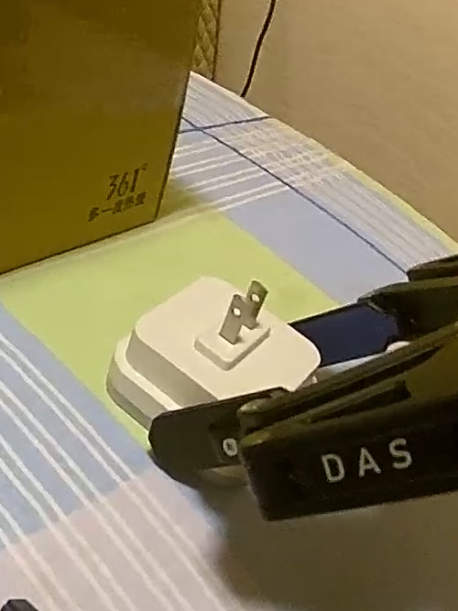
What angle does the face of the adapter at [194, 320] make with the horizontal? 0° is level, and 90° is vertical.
3°.
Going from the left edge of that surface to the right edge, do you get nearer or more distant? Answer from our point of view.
More distant.
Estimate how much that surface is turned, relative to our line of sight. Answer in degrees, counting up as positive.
51
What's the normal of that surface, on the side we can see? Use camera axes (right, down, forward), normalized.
x=0.27, y=-0.77, z=-0.58
